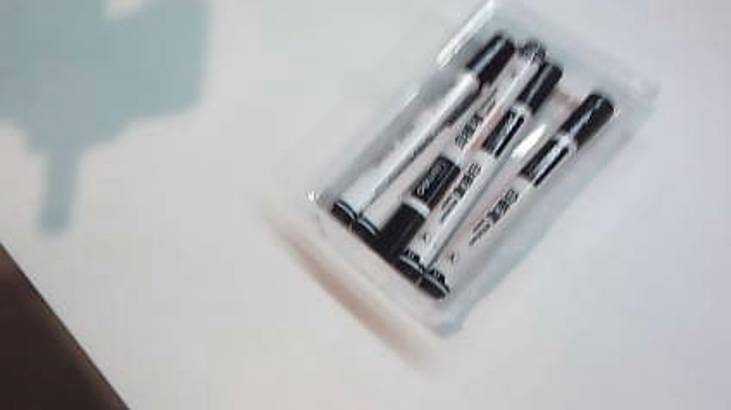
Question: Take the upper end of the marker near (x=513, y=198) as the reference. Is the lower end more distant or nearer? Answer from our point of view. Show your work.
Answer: Ends: lower (x=427, y=292); upper (x=606, y=97)
Axis, upper to lower (right, down, forward): (-0.66, 0.72, -0.21)
Result: Nearer

